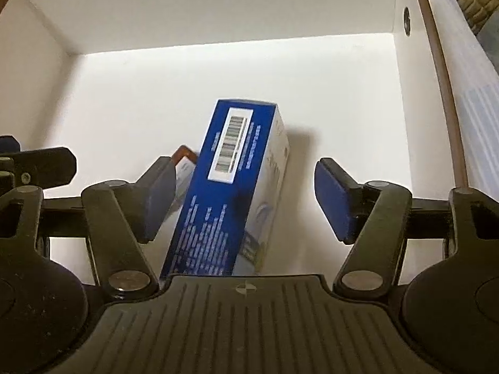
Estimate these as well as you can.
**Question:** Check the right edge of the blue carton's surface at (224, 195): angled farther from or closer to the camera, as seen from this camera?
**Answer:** Closer.

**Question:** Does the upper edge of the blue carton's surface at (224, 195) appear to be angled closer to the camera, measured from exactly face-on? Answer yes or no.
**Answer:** No.

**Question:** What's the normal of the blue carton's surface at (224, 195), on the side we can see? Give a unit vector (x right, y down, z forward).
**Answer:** (-0.19, -0.34, -0.92)

